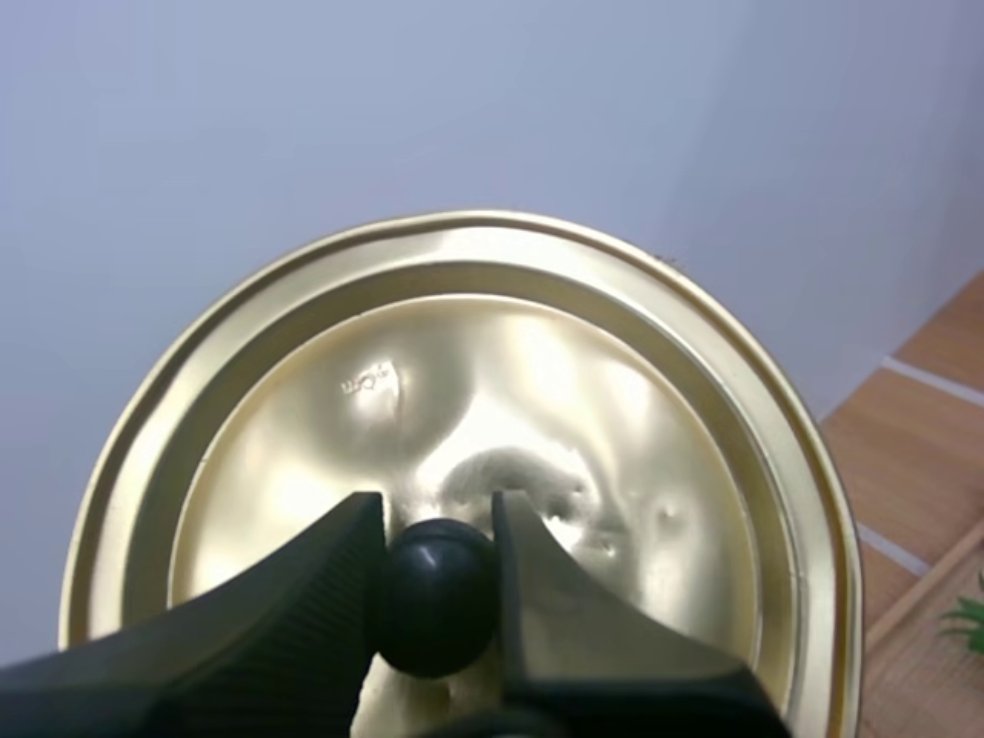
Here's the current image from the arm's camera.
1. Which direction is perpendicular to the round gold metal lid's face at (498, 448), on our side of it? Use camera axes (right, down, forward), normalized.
x=-0.09, y=-0.16, z=-0.98
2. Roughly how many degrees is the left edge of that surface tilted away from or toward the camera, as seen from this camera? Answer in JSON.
{"direction": "away", "degrees": 5}
